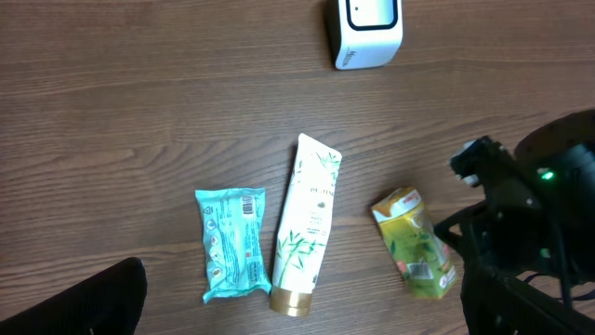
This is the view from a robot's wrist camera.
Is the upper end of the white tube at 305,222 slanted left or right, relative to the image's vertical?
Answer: Right.
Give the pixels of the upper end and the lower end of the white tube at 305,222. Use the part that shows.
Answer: 321,137 and 288,315
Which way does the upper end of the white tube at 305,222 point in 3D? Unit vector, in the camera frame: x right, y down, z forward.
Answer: (0.19, -0.94, 0.28)
